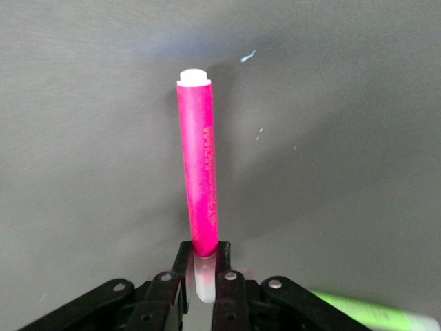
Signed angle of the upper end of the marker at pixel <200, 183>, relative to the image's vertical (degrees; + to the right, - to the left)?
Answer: -3
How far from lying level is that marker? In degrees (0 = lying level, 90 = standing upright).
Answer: 1 deg
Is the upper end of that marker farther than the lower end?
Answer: no
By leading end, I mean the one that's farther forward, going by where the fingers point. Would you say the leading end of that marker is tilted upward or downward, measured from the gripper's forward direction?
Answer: down
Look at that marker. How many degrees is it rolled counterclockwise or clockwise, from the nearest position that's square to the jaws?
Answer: 0 deg
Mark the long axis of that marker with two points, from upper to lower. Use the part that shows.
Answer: <194, 69> and <207, 301>
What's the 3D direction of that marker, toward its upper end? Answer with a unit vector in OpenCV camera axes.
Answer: [-0.02, -0.92, -0.38]
